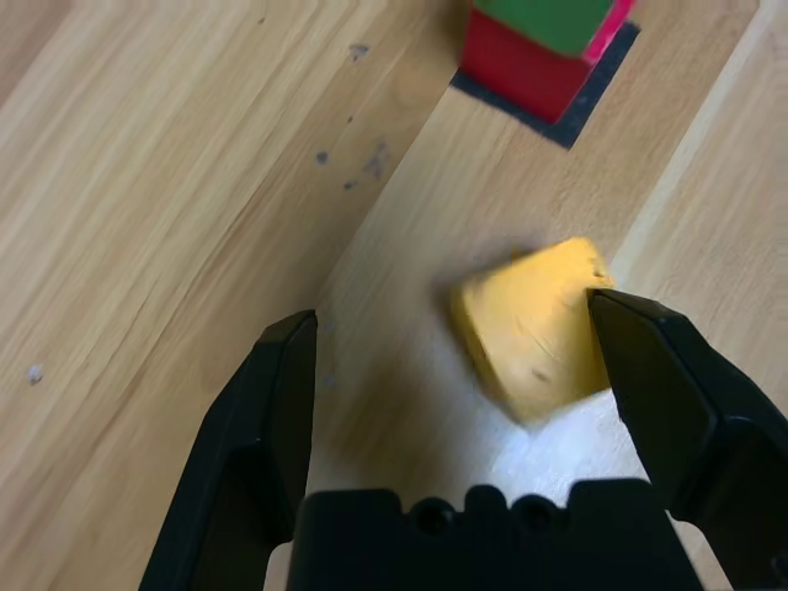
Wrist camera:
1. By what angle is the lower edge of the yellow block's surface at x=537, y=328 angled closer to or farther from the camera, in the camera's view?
closer to the camera by 2 degrees
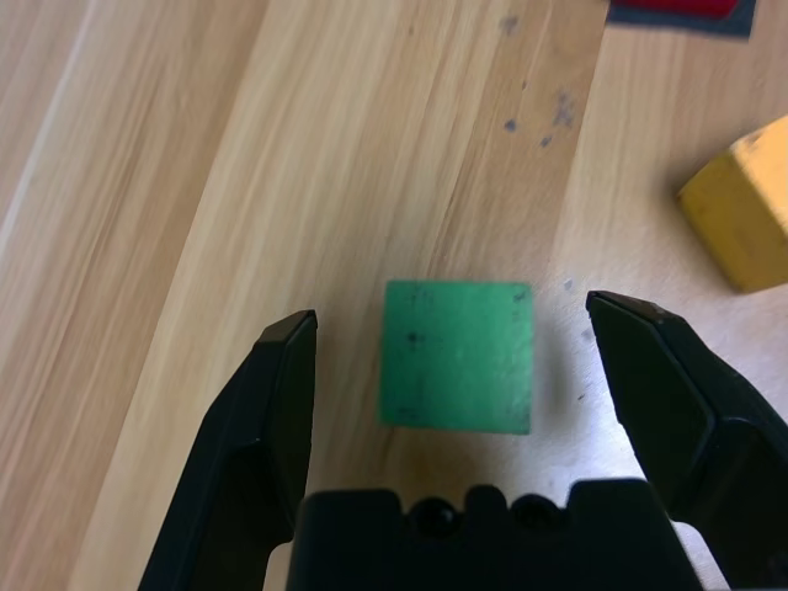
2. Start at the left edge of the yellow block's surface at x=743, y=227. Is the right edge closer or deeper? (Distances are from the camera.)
closer
